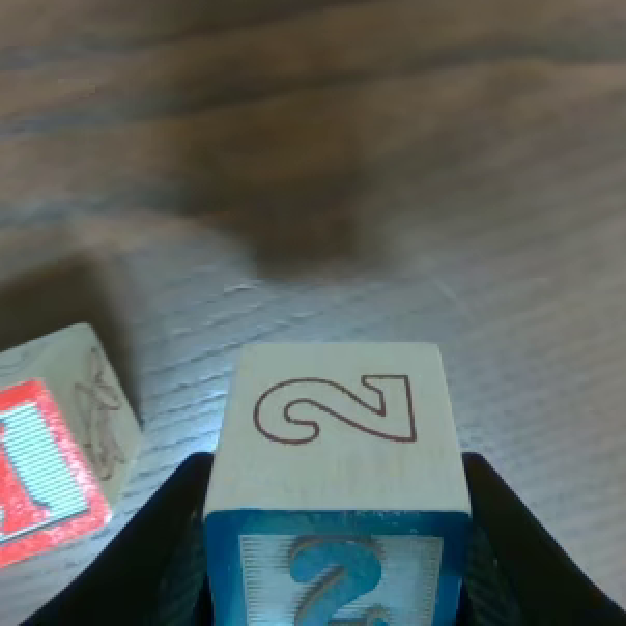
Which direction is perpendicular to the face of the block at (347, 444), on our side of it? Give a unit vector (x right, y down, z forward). (-0.04, -0.83, -0.55)
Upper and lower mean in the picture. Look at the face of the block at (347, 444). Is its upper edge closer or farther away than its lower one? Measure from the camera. Farther away
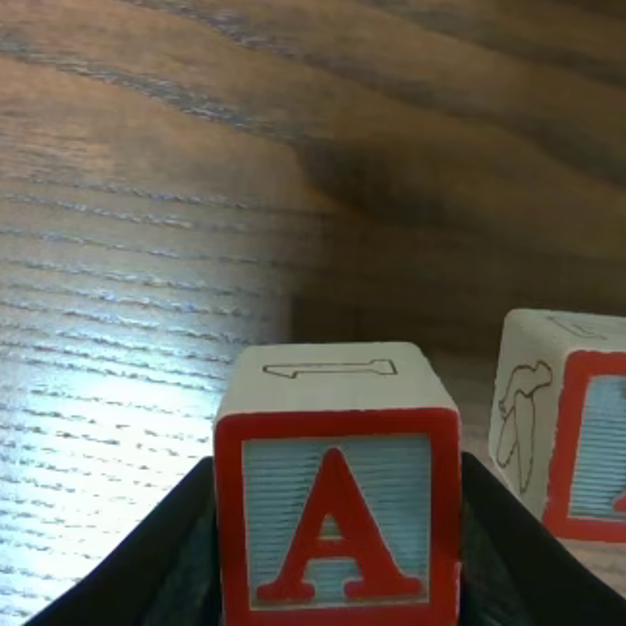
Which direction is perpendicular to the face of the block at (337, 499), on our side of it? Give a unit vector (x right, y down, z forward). (0.04, 0.14, -0.99)
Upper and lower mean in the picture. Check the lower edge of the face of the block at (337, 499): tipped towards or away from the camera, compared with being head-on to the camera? Away
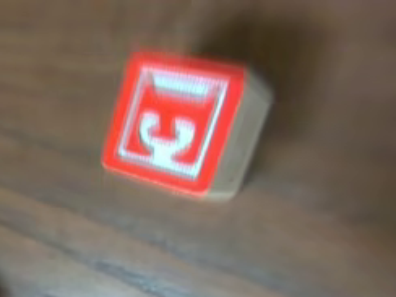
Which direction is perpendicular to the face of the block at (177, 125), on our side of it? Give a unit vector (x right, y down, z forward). (-0.30, -0.09, -0.95)
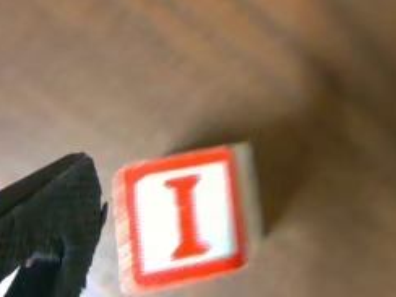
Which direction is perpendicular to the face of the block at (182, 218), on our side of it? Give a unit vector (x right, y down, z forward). (-0.19, 0.01, -0.98)
